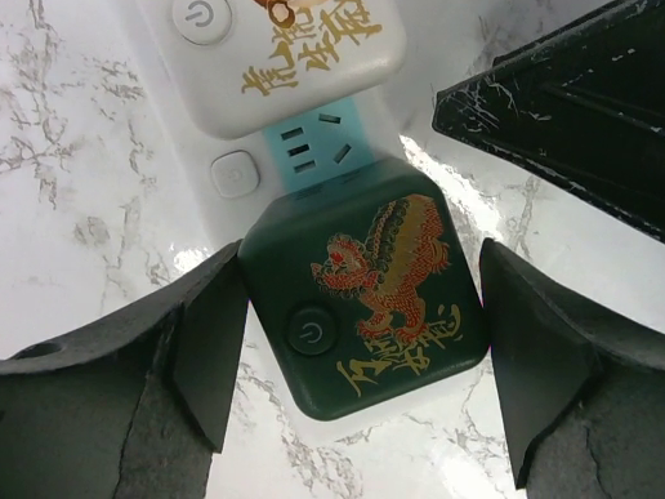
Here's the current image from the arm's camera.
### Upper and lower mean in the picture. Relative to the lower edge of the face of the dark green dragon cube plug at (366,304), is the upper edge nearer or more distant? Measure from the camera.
nearer

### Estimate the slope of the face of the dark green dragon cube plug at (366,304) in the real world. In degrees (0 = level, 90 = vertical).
7°

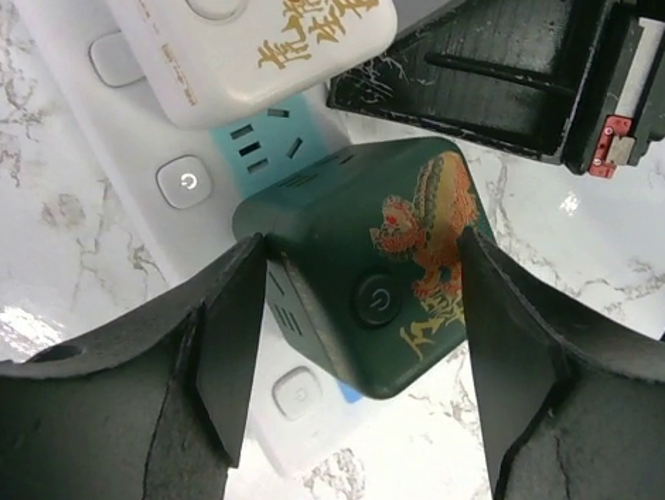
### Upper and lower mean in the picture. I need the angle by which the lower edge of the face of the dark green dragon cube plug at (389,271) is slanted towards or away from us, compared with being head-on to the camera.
away from us by 7°

